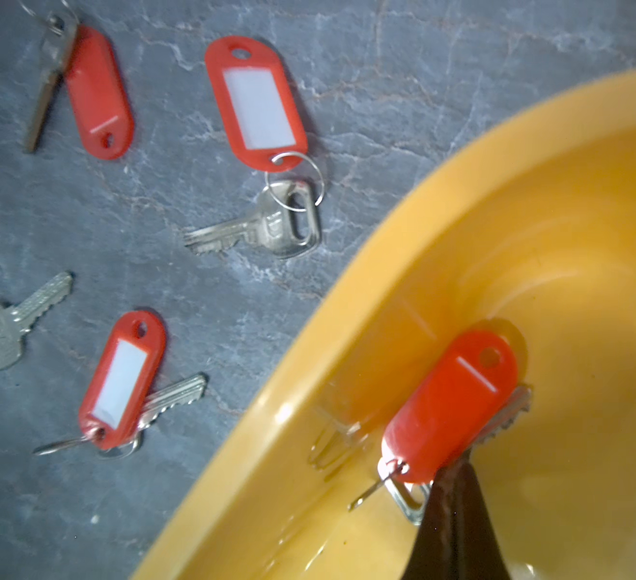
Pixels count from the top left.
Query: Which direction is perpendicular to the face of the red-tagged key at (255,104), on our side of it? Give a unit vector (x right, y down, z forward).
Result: [-0.07, -0.29, -0.95]
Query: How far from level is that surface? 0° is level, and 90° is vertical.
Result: 32 degrees.
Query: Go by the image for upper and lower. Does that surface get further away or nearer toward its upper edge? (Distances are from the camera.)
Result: Further away.
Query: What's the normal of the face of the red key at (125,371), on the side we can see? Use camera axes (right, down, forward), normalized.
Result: [-0.49, -0.06, -0.87]
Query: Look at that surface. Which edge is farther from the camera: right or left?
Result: Left.
